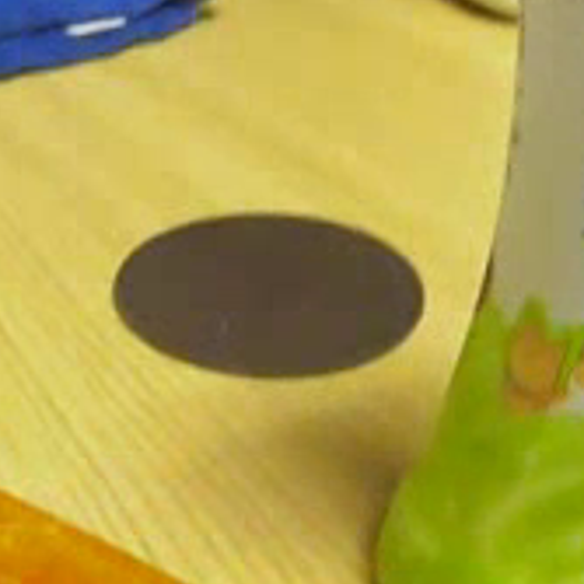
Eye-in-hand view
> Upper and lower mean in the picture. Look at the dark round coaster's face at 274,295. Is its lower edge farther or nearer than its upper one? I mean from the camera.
Nearer
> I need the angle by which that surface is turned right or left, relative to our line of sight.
7 degrees right
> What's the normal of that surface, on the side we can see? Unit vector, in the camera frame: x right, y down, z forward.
(0.07, -0.82, -0.57)
